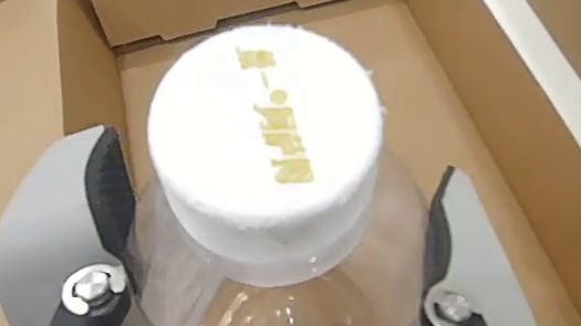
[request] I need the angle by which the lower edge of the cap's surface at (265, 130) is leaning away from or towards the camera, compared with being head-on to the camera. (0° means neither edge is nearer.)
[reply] 35 deg towards.
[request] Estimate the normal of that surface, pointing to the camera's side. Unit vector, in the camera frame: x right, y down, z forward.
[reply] [0.01, -0.52, -0.85]
